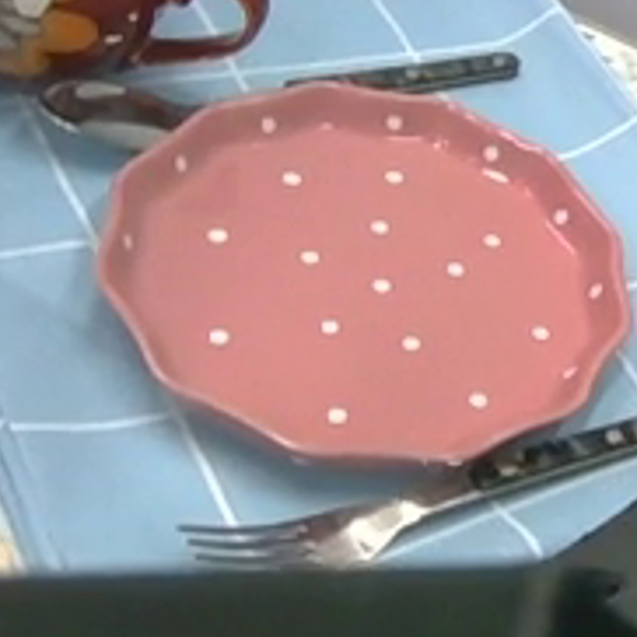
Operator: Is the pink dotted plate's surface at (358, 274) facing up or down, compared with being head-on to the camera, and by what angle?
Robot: 41 degrees up
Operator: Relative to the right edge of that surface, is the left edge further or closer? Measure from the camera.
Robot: closer
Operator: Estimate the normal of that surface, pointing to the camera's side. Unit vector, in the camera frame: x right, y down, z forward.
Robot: [0.15, -0.63, -0.76]
